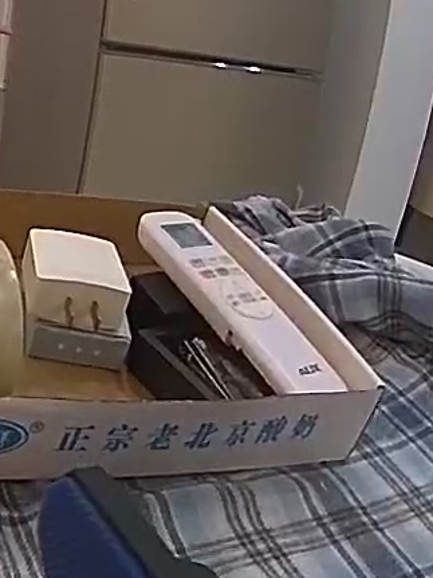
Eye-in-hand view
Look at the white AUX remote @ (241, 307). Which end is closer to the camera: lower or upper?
lower
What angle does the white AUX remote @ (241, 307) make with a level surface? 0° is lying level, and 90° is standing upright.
12 deg
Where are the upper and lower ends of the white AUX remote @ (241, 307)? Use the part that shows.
(147, 211) and (329, 408)
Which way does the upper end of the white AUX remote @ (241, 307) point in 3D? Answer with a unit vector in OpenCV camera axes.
x=-0.63, y=-0.61, z=0.48
